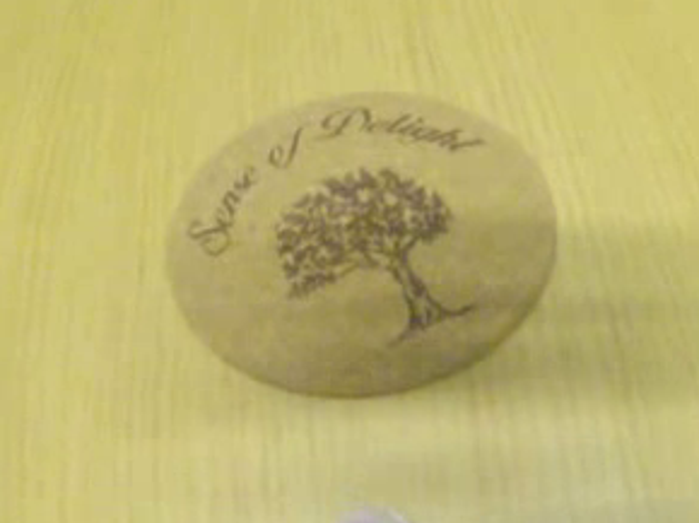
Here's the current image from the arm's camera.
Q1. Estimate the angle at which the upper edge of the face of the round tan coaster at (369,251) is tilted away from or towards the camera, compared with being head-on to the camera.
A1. Away by 33 deg.

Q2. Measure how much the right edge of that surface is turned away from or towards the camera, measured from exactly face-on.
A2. Towards by 7 deg.

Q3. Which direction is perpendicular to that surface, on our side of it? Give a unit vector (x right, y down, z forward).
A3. [-0.13, -0.53, -0.84]

